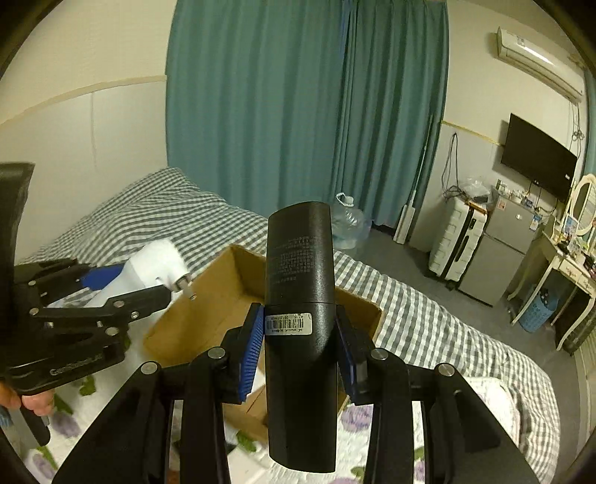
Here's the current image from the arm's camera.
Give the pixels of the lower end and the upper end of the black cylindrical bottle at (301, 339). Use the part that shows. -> (302, 473) and (298, 202)
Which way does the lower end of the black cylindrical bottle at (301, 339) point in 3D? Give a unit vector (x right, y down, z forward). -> (0.01, 0.92, -0.39)
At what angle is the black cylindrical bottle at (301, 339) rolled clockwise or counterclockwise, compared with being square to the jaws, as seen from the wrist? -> 1° counterclockwise.
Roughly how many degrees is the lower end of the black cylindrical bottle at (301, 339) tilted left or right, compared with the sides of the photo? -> 1° right.
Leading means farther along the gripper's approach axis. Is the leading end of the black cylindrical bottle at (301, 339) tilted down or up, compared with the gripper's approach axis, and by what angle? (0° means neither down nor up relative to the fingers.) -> 54° up.
